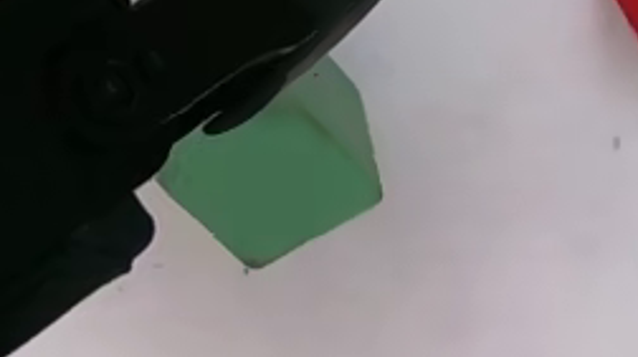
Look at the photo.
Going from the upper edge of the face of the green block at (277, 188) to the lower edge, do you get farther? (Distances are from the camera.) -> yes
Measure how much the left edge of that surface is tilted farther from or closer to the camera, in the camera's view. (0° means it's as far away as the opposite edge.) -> closer by 4 degrees
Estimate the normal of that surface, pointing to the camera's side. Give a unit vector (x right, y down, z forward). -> [0.07, 0.70, -0.71]
